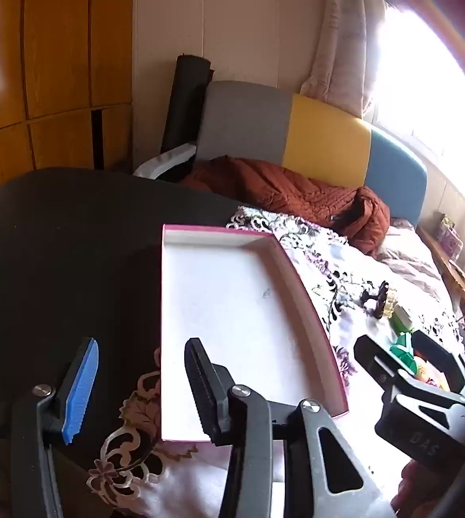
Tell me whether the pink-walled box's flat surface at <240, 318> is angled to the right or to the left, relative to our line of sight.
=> To the right.
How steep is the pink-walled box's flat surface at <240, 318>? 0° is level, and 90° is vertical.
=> 0°.
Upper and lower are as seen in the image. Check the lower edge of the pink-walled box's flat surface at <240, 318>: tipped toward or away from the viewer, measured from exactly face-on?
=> Toward the viewer.
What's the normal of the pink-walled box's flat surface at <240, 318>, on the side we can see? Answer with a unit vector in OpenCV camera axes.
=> (0.22, -0.78, -0.59)
